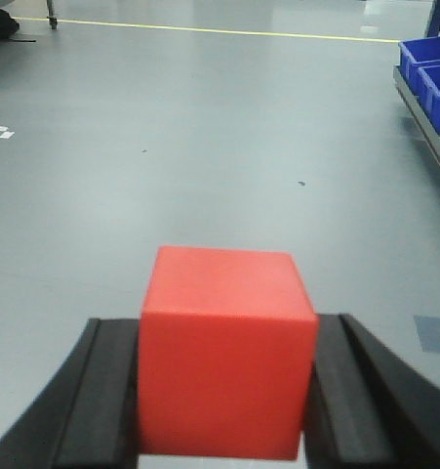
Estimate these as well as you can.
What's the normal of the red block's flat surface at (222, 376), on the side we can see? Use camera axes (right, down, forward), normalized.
[0.03, 0.41, -0.91]
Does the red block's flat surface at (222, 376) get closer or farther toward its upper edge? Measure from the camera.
Closer
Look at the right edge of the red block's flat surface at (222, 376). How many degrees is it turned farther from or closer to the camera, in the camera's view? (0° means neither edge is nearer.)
3° farther
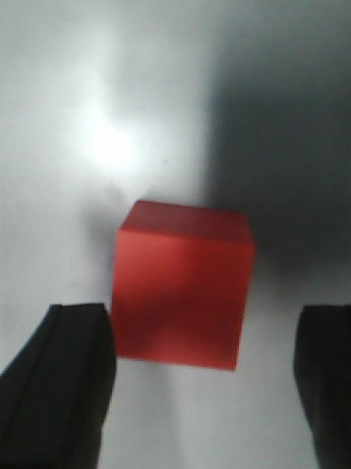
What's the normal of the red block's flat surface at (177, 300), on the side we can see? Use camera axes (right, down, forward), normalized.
[-0.07, 0.25, -0.96]
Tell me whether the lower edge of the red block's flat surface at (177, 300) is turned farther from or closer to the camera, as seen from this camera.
Farther
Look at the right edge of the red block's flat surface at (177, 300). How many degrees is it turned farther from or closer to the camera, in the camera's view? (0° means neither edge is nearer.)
4° closer
